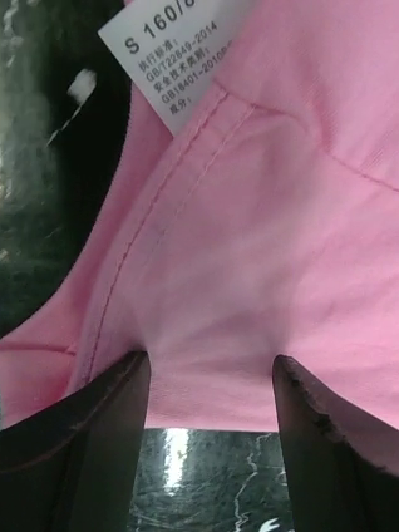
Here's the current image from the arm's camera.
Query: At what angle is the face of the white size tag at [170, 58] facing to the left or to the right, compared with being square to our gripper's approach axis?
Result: 8 deg right
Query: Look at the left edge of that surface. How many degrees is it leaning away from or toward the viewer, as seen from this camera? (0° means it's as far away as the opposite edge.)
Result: 4 deg toward
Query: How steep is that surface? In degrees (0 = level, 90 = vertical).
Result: 2 deg
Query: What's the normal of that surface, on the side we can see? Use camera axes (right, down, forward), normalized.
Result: (0.11, 0.48, -0.87)
